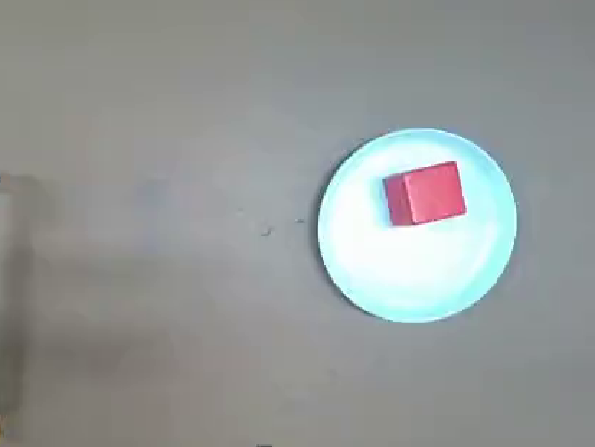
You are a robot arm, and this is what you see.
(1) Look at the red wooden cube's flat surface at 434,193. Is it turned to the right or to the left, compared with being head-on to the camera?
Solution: Right.
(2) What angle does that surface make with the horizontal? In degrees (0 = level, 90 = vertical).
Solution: 1 deg.
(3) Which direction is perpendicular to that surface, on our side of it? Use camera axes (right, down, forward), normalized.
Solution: (0.20, -0.03, -0.98)
